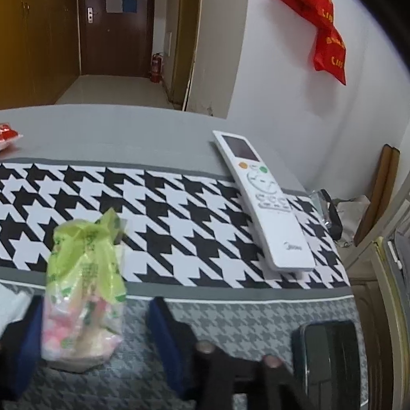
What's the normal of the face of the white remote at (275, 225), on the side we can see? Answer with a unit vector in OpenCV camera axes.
[0.28, -0.69, -0.67]
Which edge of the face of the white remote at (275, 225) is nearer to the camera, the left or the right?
left
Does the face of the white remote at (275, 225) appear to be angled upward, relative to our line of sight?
yep
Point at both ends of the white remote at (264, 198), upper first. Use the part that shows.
(221, 125) and (295, 277)
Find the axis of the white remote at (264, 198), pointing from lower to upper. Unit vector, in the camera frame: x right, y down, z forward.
[-0.19, -0.70, 0.69]
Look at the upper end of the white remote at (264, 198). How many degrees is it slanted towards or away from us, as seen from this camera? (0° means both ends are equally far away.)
45° away
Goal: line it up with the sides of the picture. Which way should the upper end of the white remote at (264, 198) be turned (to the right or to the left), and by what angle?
turn it 26° right
